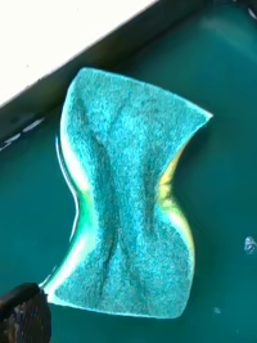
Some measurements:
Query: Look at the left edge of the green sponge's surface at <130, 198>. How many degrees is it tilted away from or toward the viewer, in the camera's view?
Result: 1° toward the viewer
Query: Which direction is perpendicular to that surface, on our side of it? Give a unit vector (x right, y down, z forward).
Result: (0.01, -0.02, -1.00)
